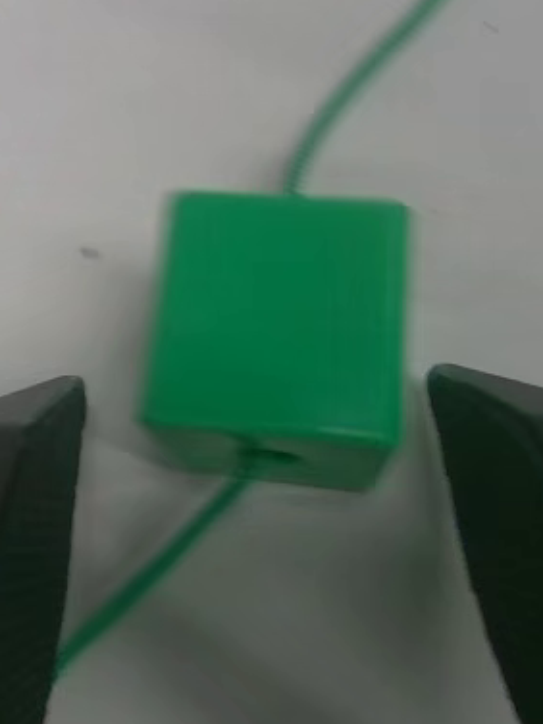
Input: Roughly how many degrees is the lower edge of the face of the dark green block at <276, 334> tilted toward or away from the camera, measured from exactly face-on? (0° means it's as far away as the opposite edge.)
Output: 14 deg toward.
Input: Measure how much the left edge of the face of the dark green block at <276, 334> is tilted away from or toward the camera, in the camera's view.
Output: 1 deg away.
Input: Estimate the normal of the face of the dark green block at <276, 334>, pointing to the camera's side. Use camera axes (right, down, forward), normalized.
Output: [-0.03, -0.20, -0.98]
